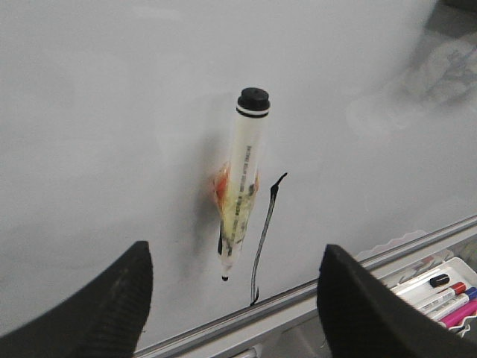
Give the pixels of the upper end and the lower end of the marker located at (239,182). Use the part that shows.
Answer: (255,88) and (223,280)
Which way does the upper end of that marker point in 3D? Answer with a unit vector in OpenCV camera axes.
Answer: (0.13, -0.78, -0.62)
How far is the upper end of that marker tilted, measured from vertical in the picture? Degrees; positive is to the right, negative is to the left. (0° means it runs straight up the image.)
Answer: 10
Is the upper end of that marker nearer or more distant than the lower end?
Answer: nearer
